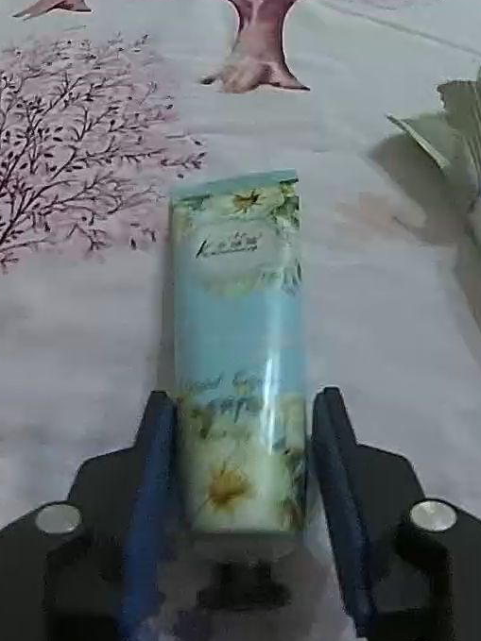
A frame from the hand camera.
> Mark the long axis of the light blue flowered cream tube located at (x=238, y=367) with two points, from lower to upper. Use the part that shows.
(x=242, y=561) and (x=234, y=172)
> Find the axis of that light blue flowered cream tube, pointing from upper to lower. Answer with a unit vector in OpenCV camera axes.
(0.02, 0.82, -0.58)
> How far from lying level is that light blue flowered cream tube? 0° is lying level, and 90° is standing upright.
3 degrees.
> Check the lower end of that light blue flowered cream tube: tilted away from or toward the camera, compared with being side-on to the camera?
Toward.
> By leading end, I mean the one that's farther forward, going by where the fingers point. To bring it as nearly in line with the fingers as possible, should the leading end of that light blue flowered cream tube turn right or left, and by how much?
Turn it right by 2 degrees.
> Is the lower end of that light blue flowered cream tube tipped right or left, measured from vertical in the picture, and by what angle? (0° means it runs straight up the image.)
Right by 1 degree.
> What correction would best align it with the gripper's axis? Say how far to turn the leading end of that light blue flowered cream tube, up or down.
Turn it down by 35 degrees.
